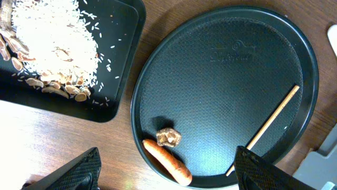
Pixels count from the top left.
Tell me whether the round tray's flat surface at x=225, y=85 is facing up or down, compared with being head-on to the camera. down
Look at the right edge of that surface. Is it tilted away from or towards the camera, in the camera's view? away from the camera
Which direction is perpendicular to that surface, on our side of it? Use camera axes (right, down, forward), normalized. (0.15, 0.32, -0.94)
